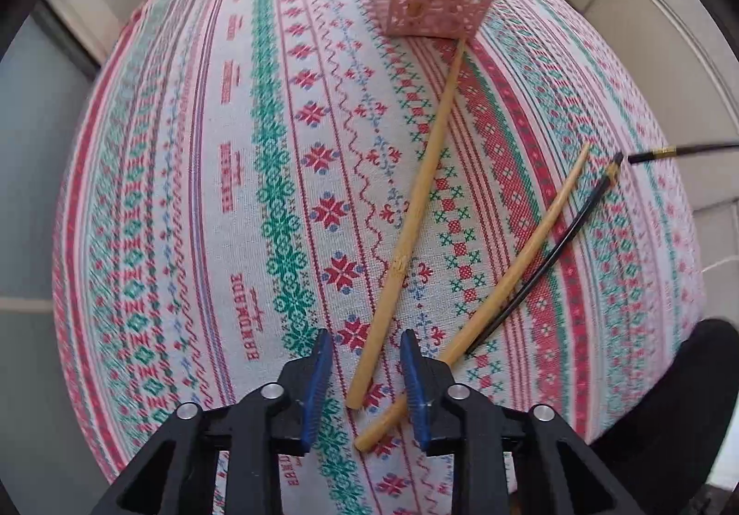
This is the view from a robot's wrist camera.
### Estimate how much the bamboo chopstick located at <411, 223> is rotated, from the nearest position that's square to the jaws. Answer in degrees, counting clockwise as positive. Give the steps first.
Ends: upper <462, 39>; lower <351, 408>
Axis, lower to upper (right, down, forward): (0.31, -0.93, 0.18)
Fingers: (-0.01, -0.23, 0.97)
Result: 19

